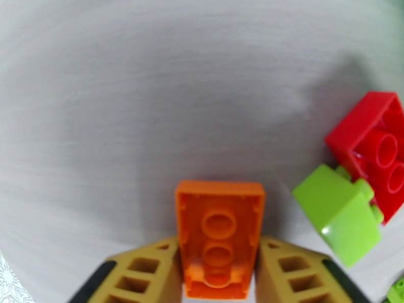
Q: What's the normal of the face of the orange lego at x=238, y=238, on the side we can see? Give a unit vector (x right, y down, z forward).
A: [-0.06, 0.17, -0.98]
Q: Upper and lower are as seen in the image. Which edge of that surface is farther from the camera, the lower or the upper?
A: lower
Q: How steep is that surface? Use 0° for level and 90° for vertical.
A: 5°
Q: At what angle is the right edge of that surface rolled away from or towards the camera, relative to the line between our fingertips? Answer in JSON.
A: {"direction": "towards", "degrees": 1}
